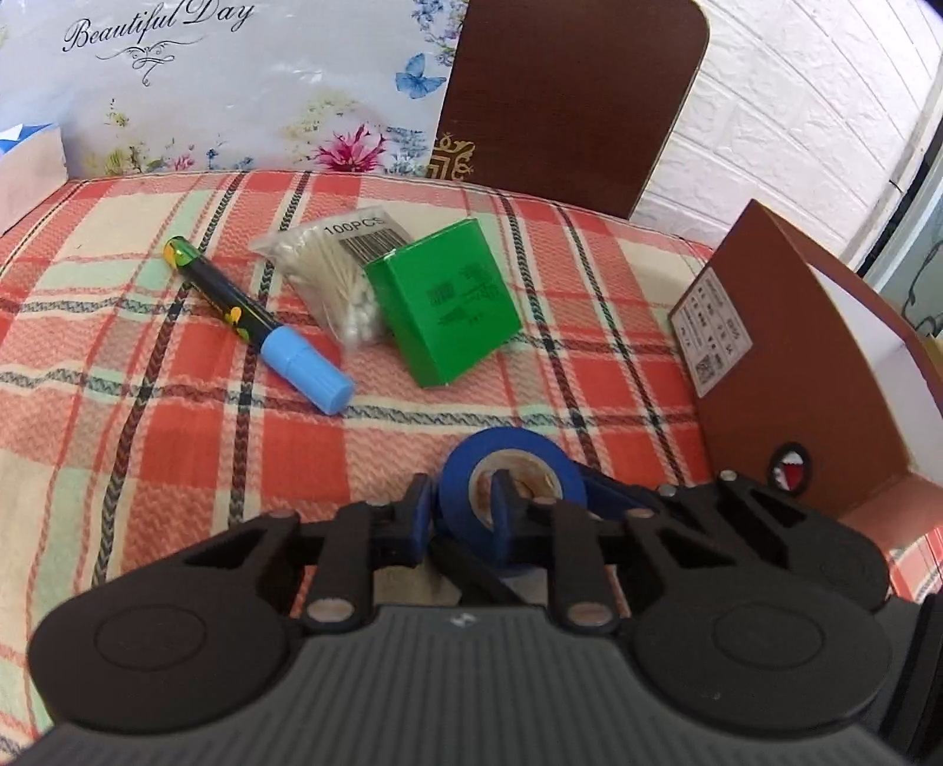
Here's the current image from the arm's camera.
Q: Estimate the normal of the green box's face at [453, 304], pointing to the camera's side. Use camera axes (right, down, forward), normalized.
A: (0.66, -0.02, -0.75)
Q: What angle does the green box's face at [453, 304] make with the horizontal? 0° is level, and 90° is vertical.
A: 41 degrees
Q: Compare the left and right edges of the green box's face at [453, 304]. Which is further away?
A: The right edge
